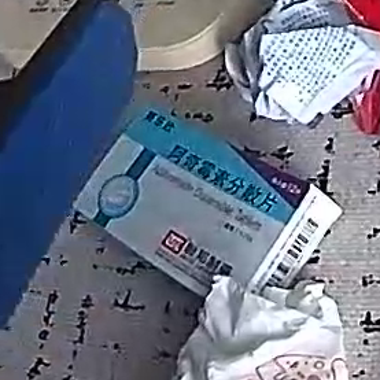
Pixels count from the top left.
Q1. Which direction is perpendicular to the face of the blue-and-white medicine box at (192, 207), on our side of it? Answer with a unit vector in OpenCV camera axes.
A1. (-0.50, -0.43, -0.75)

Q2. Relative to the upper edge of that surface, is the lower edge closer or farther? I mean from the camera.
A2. closer

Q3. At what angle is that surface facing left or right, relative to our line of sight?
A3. left by 34°

